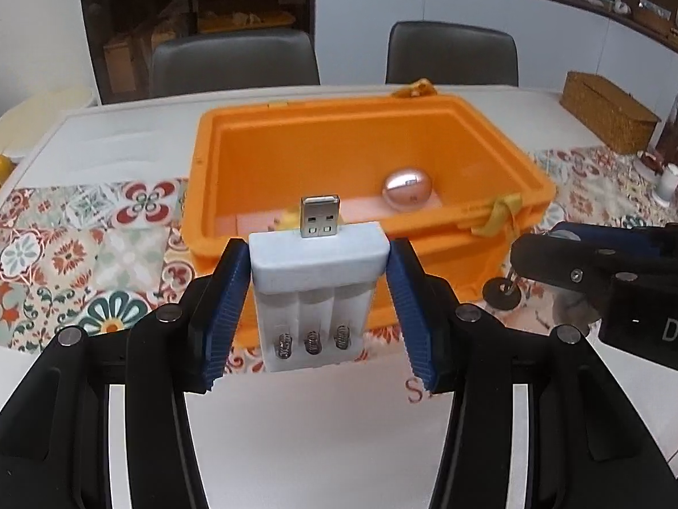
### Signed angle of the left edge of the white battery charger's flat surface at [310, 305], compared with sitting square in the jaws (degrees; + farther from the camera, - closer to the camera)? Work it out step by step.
Normal (right, down, forward): [0.22, 0.68, -0.70]
Line between the fingertips: [1.00, -0.01, 0.07]
Result: -10

